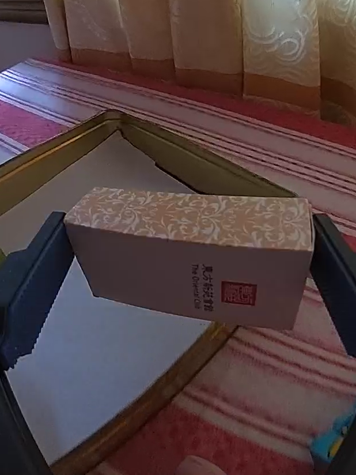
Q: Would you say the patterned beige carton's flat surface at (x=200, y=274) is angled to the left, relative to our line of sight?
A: yes
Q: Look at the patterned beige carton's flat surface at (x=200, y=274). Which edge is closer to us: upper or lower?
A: upper
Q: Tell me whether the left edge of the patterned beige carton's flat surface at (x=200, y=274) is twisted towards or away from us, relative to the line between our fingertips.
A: away
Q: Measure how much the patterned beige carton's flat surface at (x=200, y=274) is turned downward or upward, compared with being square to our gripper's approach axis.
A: 7 degrees down
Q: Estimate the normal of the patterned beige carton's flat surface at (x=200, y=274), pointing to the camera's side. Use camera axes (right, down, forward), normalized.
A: x=-0.26, y=0.62, z=-0.74
